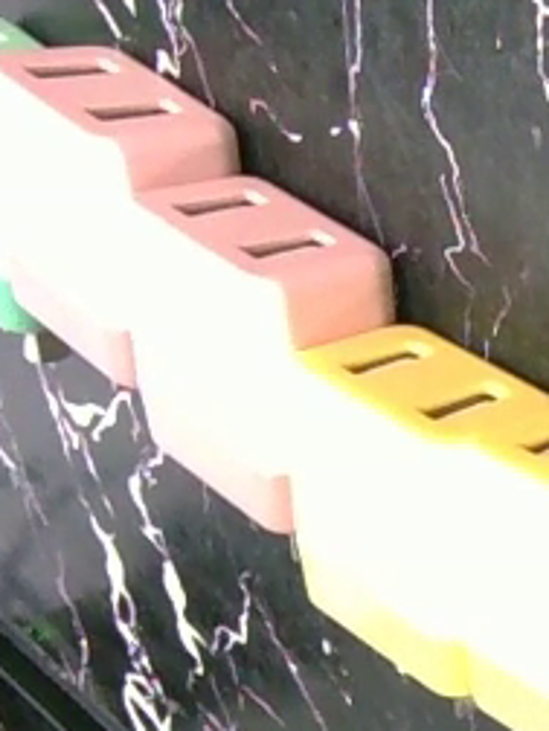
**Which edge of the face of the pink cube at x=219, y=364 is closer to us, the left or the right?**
Right

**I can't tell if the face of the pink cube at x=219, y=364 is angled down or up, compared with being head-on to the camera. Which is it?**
Down

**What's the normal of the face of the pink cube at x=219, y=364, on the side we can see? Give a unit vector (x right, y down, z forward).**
x=-0.85, y=0.23, z=-0.47

